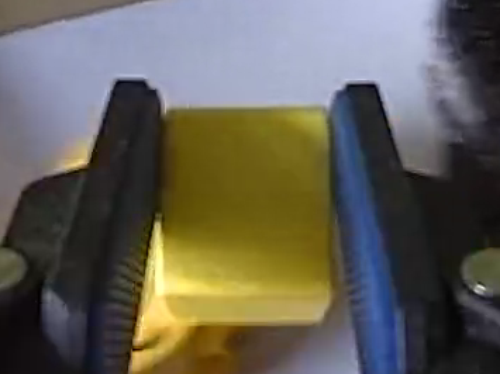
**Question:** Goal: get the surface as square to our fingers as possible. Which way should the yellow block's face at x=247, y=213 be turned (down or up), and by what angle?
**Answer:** Turn it down by 36°.

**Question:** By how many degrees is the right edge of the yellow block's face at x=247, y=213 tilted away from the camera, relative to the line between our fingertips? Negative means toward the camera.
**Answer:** 0

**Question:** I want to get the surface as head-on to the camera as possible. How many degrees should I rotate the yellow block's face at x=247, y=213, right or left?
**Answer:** Turn it left by 1°.

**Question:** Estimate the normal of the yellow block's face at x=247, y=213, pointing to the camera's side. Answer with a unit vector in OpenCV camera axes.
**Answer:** x=0.02, y=-0.02, z=-1.00

